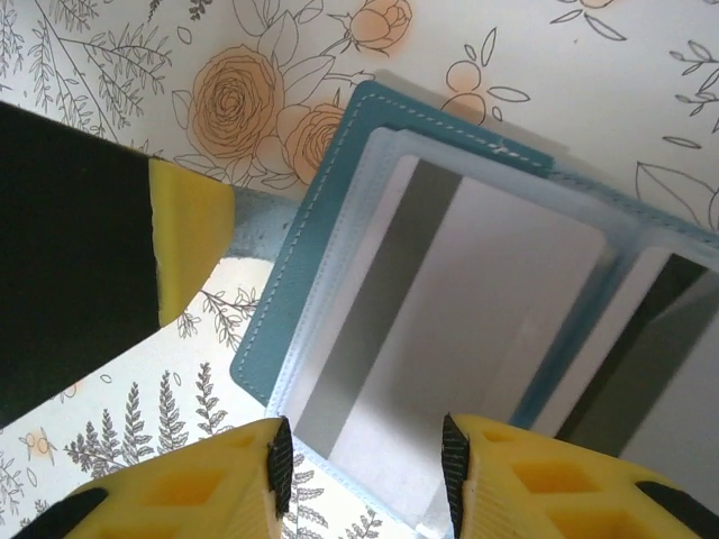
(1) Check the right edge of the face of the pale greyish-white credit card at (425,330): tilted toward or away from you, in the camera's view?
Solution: toward
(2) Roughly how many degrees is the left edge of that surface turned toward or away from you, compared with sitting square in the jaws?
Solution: away by 24 deg
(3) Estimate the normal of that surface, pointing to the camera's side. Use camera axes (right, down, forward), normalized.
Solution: (-0.41, 0.00, -0.91)
